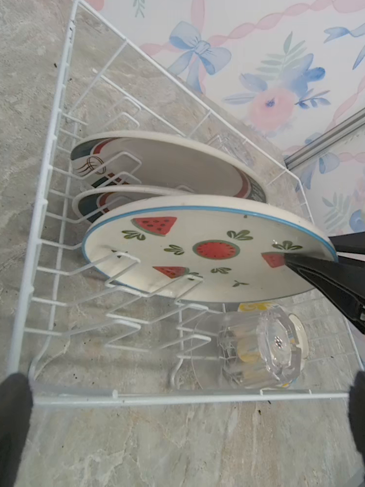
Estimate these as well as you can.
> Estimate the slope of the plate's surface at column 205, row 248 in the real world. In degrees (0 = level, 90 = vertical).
85 degrees.
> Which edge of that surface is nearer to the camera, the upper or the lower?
Upper.
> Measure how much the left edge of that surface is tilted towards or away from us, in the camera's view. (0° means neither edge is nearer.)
2 degrees away.
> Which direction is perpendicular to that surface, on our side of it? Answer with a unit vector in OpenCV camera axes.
[-0.05, 0.88, -0.47]
